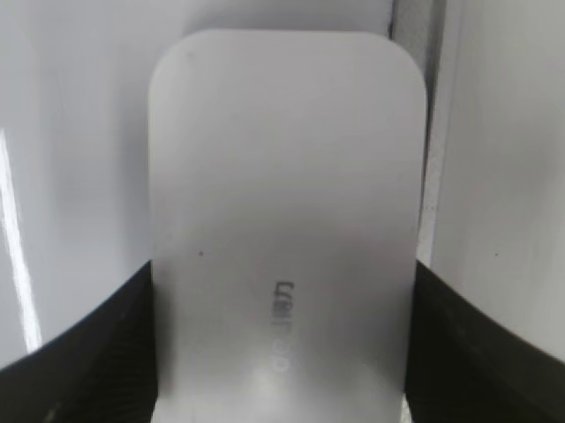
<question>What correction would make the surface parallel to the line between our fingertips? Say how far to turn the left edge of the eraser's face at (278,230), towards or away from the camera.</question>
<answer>0°.</answer>
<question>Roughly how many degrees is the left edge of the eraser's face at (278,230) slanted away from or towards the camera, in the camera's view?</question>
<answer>1° towards the camera.</answer>
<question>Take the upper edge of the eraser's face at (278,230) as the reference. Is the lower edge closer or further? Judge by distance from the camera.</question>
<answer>Further.</answer>
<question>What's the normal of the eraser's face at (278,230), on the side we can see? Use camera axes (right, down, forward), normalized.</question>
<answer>x=0.02, y=0.18, z=-0.98</answer>
